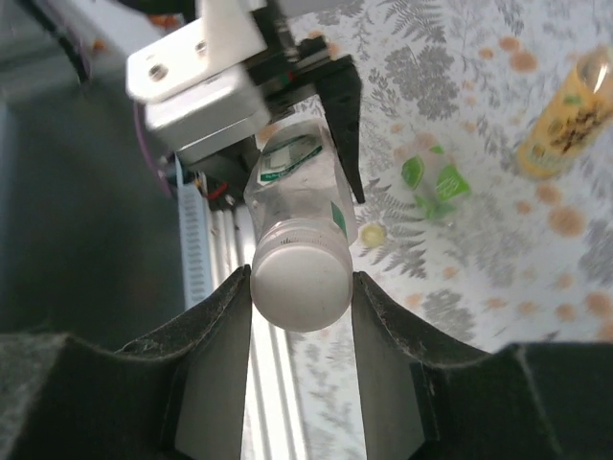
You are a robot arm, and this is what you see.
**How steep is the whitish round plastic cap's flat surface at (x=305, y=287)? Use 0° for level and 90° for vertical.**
40 deg

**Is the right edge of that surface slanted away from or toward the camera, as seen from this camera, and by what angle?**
1 deg toward the camera

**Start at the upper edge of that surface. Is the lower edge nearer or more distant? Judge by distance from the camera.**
more distant

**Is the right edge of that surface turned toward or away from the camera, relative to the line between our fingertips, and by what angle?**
0 deg

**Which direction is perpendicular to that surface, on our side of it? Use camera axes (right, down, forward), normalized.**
[-0.01, 0.33, -0.95]

